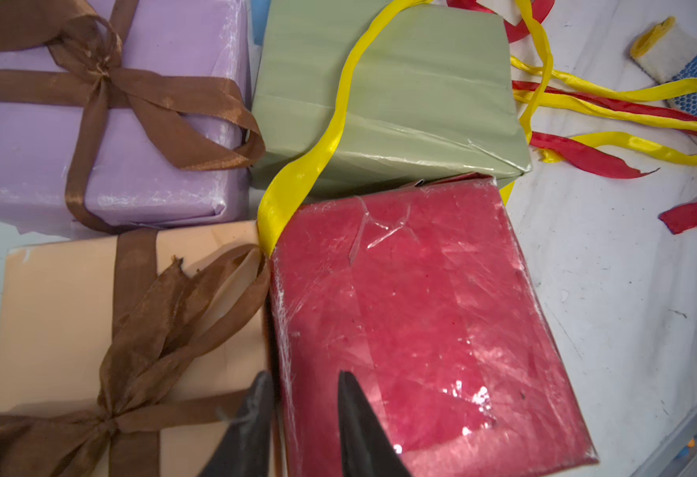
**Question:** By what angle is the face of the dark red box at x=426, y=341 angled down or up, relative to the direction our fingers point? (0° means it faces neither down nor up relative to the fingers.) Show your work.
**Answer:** Normal (right, down, forward): (0.20, -0.25, -0.95)
Fingers: (-0.13, -0.46, 0.88)
Result: Up by 42°

